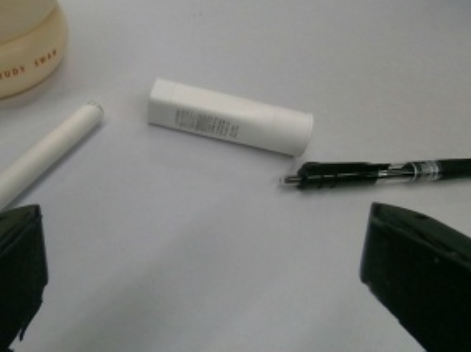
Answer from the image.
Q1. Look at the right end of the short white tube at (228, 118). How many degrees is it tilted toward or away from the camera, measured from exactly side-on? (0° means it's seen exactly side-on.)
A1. Away by 2 deg

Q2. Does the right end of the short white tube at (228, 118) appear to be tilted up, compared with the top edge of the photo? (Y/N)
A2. N

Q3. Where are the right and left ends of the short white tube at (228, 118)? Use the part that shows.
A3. (310, 138) and (149, 99)

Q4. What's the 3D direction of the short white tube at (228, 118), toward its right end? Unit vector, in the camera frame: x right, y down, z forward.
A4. [0.96, 0.25, 0.09]

